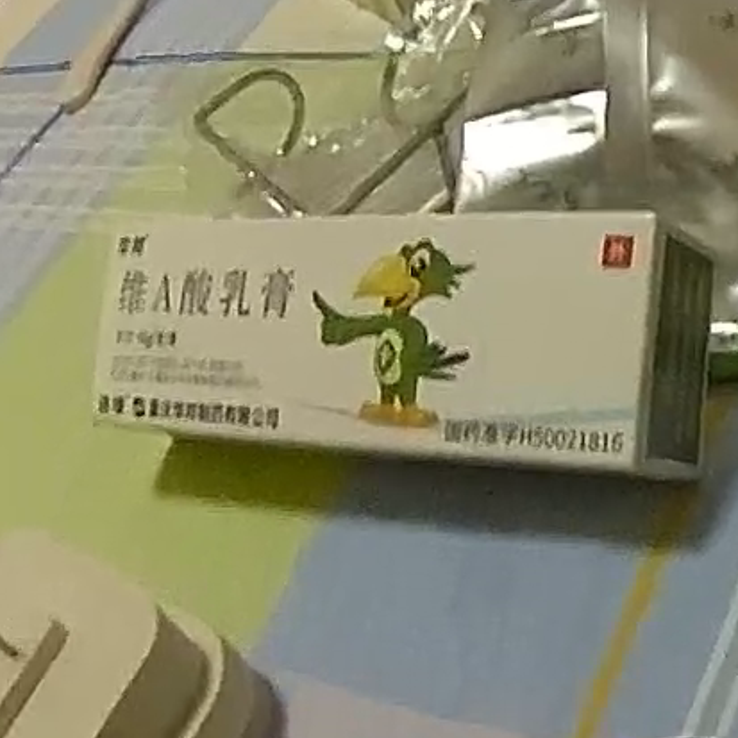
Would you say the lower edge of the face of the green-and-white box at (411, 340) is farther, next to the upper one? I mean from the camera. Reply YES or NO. NO
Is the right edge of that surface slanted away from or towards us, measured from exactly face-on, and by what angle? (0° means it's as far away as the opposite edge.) towards us by 36°
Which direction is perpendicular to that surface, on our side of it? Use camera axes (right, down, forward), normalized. (-0.60, -0.17, -0.78)
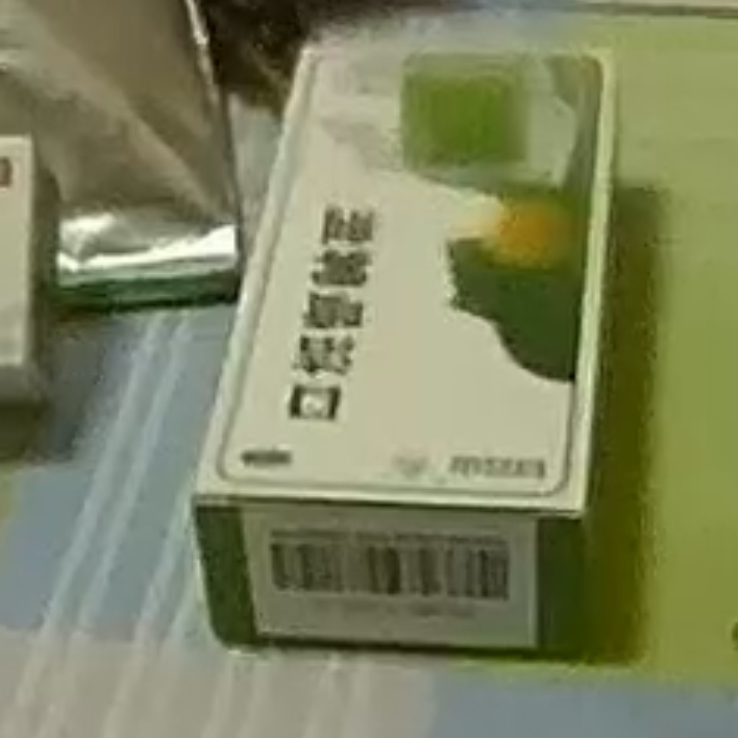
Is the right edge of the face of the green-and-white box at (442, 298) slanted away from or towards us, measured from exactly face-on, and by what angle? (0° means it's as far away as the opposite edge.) towards us by 4°
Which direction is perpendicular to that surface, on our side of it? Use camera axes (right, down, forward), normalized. (-0.06, -0.74, -0.67)
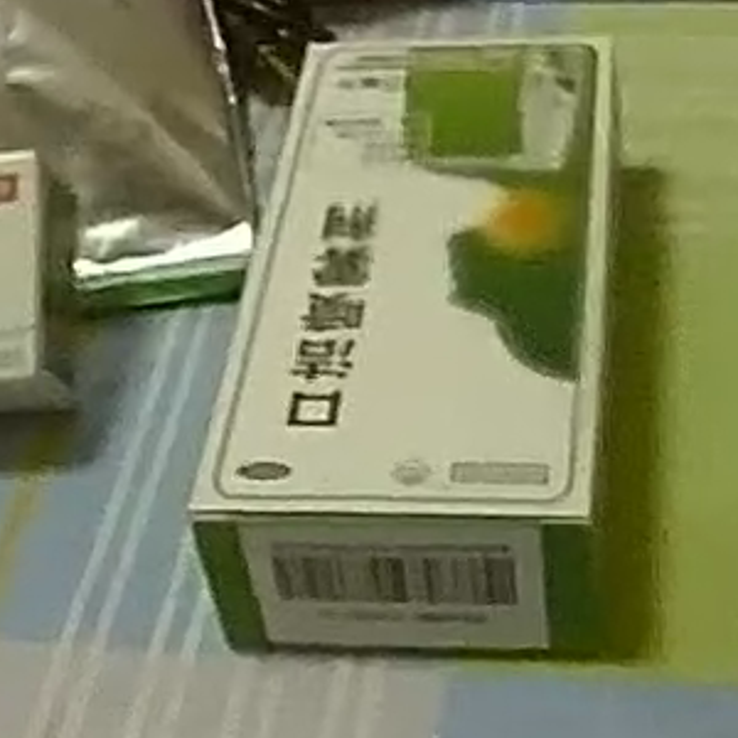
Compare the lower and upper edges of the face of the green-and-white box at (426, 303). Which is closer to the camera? the lower edge
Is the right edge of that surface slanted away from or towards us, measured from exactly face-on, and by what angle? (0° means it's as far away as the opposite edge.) towards us by 9°
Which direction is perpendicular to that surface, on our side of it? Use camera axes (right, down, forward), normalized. (-0.13, -0.71, -0.69)
